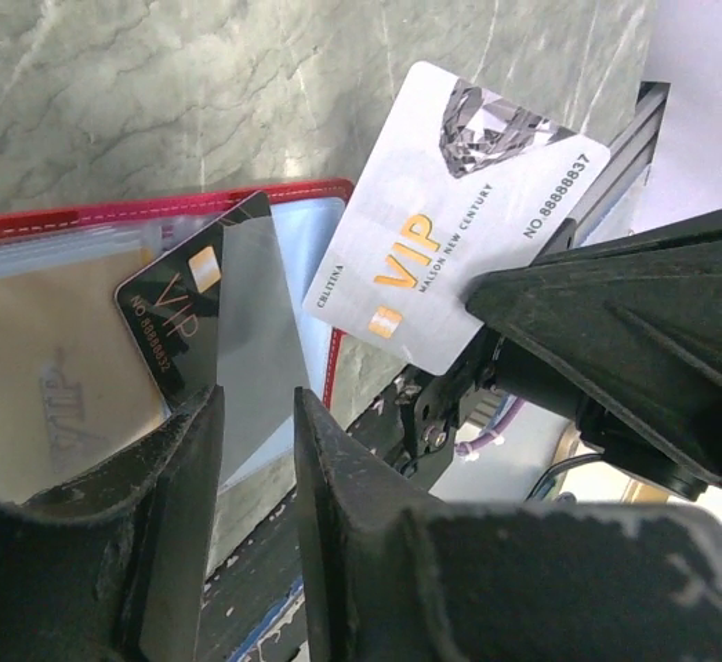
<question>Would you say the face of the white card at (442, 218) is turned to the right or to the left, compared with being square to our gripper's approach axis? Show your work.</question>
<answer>Normal (right, down, forward): [-0.27, 0.54, -0.80]
Fingers: [-0.08, -0.76, 0.65]
Result: To the left</answer>
